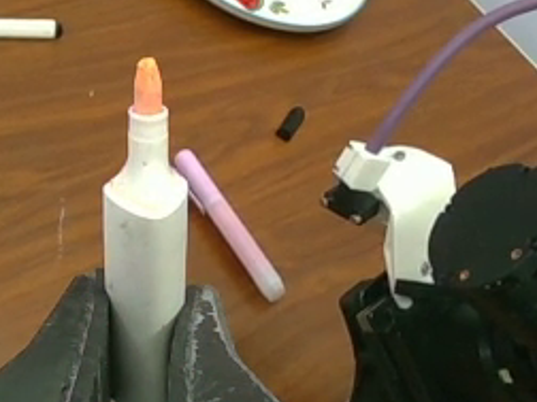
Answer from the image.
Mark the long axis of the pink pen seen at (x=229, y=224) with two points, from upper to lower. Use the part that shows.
(x=178, y=152) and (x=280, y=298)
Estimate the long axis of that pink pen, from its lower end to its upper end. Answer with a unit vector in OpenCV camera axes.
(-0.56, -0.77, 0.31)
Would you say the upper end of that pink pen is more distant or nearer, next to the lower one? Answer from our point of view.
More distant.
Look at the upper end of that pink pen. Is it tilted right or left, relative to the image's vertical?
Left.
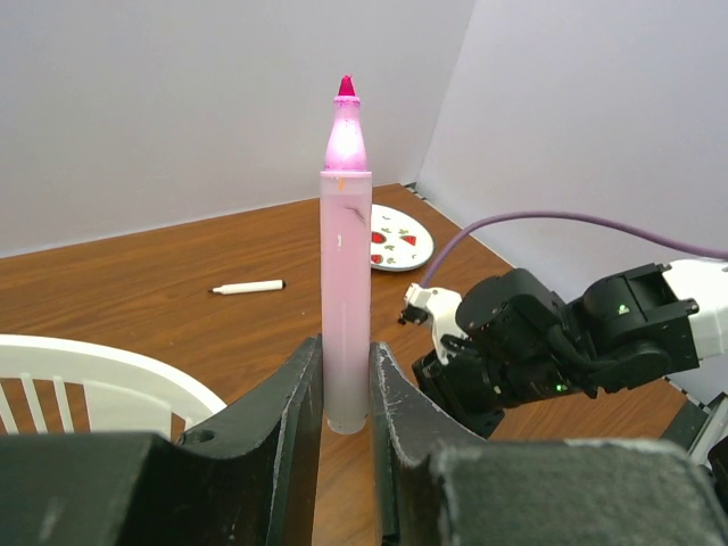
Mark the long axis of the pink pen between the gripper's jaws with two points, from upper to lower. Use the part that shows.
(x=345, y=75) and (x=348, y=434)
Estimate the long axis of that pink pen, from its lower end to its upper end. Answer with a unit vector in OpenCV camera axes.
(0.00, -0.98, -0.17)
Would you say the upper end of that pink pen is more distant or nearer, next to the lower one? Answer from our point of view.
Nearer.
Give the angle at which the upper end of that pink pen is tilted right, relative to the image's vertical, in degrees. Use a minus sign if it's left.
0
